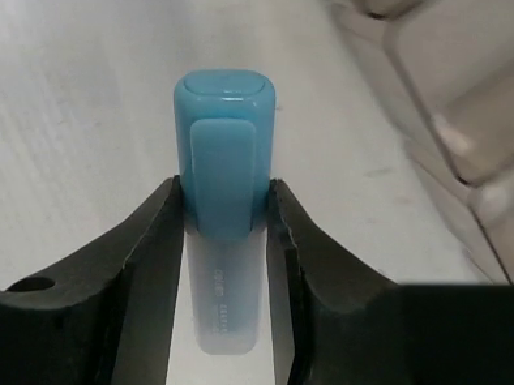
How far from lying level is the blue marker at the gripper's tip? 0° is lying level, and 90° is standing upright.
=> 15°.
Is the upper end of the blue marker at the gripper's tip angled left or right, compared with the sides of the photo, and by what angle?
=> 2° left.
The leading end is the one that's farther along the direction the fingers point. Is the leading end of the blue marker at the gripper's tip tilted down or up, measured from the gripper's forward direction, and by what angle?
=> 75° up.
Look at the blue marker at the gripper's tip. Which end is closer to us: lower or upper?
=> The upper end.
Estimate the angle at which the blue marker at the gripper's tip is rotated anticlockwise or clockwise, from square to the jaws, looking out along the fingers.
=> 0°.
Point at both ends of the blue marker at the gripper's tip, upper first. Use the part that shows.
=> x=219, y=70 and x=229, y=353
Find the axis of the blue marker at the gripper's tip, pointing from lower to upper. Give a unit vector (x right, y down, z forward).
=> [0.01, -0.74, -0.68]
